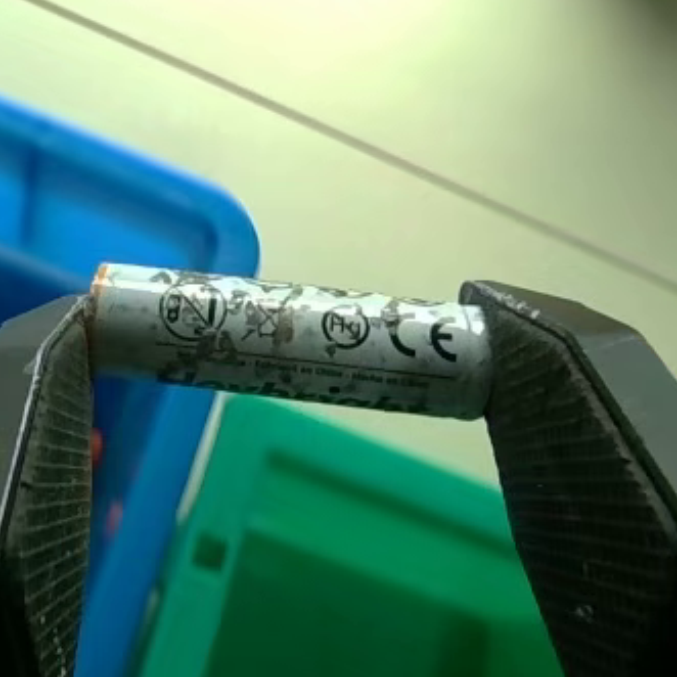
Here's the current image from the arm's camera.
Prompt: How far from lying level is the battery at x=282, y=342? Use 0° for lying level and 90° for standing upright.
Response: 17°

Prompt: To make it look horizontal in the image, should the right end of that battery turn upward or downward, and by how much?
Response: turn it up by 8°

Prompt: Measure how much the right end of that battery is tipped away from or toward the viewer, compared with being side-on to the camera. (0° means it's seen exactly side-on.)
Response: away by 2°

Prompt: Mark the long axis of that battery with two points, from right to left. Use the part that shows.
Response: x=490, y=372 and x=87, y=315

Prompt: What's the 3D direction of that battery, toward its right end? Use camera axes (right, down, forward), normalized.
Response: x=0.99, y=0.13, z=0.09

